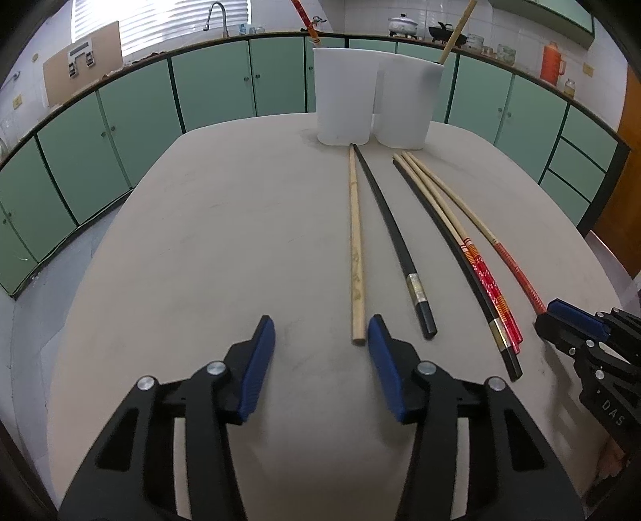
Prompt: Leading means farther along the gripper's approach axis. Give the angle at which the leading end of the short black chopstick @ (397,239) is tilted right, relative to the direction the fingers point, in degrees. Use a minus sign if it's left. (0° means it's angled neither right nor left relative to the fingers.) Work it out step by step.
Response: Ends: upper (353,143); lower (431,338)
Axis, lower to upper (right, down, forward): (-0.07, -0.75, 0.66)
Fingers: (0.00, -0.25, 0.97)
Result: -5

